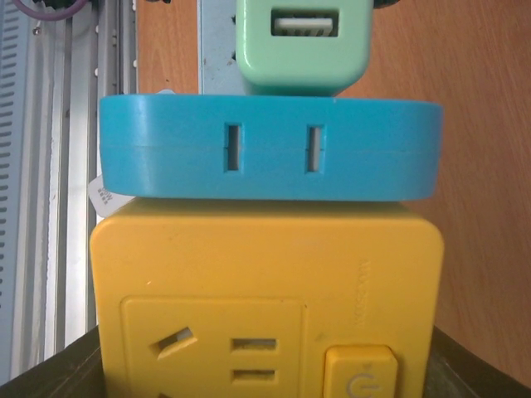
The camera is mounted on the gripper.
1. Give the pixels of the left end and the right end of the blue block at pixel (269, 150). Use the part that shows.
(100, 144) and (439, 156)
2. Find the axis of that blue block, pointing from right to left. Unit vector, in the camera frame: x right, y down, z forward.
[-1.00, -0.03, -0.04]
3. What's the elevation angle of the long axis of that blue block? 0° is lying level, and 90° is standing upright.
11 degrees
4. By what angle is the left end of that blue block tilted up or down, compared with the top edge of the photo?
up by 2 degrees
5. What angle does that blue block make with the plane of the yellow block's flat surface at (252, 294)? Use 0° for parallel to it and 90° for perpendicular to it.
0 degrees
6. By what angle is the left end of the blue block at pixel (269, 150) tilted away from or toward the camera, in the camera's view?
toward the camera by 3 degrees
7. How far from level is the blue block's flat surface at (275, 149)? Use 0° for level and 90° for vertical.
24 degrees
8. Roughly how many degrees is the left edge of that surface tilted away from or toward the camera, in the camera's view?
toward the camera by 4 degrees
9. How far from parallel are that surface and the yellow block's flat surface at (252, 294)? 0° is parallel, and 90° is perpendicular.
1 degree
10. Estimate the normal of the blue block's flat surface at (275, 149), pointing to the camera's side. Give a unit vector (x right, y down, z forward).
[0.03, 0.20, -0.98]
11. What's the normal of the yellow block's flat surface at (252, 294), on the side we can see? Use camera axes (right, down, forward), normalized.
[0.03, 0.21, -0.98]
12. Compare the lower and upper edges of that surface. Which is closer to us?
the upper edge
